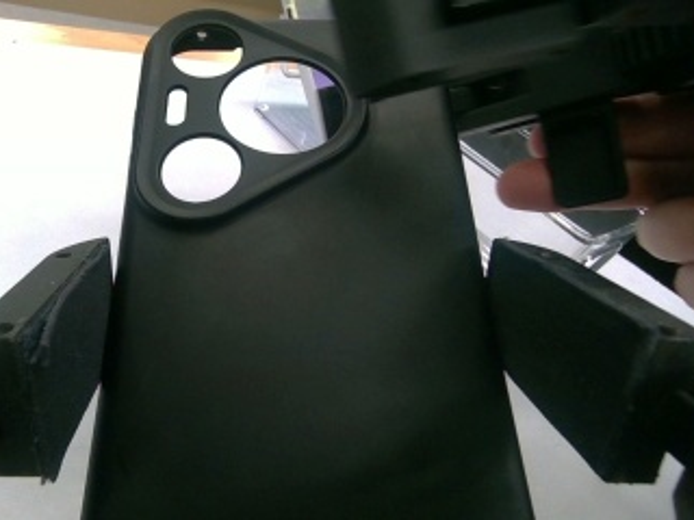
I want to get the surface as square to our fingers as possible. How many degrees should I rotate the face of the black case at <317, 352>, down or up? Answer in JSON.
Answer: {"turn": "down", "degrees": 37}
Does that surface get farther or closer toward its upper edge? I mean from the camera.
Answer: farther
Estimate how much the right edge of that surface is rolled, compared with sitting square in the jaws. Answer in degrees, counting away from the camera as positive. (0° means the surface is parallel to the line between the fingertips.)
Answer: 3
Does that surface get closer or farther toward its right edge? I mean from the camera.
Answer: farther
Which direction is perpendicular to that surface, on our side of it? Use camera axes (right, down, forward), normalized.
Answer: [0.24, -0.33, -0.91]
